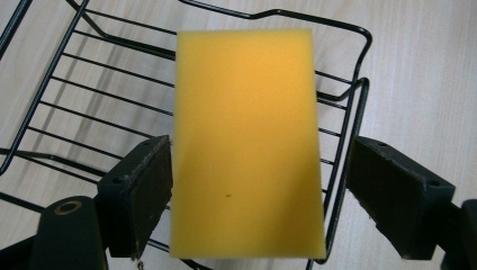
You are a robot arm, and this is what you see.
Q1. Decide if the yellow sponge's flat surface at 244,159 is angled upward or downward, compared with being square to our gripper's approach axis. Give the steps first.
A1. Normal (right, down, forward): [-0.01, -0.18, -0.98]
Fingers: [0.00, -0.30, 0.95]
Result: Up.

